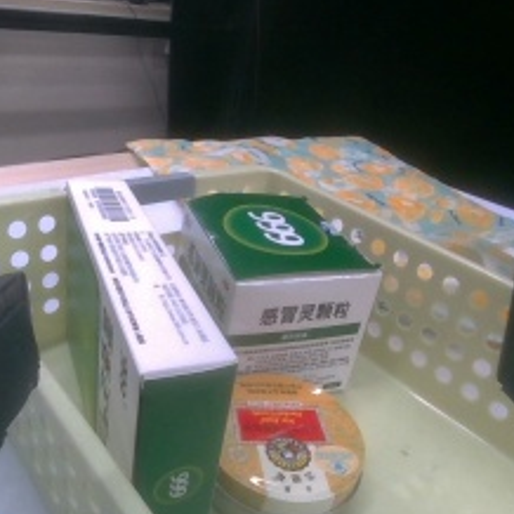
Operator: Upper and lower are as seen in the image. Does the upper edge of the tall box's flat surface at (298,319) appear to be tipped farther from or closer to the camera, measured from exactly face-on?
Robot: Closer to the camera.
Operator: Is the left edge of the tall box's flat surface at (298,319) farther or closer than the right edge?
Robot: Closer.
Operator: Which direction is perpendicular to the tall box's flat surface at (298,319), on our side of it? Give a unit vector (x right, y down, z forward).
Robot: [0.37, 0.48, -0.79]
